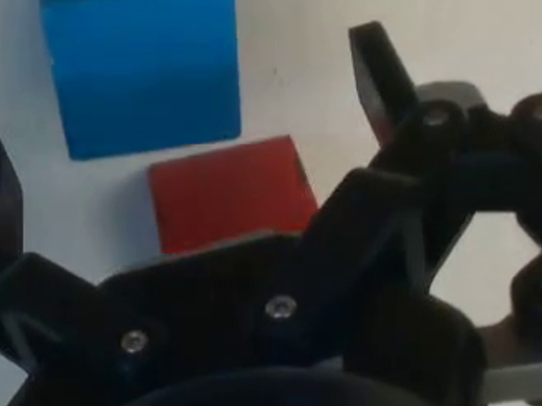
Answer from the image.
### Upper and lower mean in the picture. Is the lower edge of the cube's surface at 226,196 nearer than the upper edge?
Yes.

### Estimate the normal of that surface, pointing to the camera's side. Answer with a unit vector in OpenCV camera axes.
x=-0.08, y=-0.75, z=-0.66

